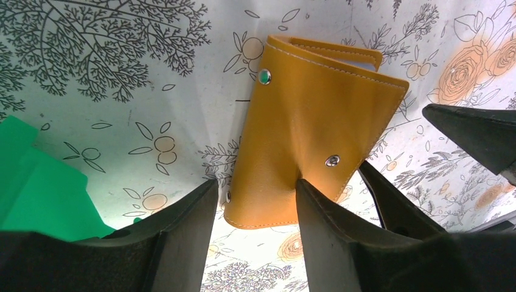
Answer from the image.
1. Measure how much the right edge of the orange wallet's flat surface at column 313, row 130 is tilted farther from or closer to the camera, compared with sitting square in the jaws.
farther from the camera by 15 degrees
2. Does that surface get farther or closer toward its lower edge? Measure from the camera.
farther
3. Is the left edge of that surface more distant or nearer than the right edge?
nearer
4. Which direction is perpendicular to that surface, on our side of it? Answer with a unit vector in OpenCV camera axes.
[0.26, 0.55, -0.80]
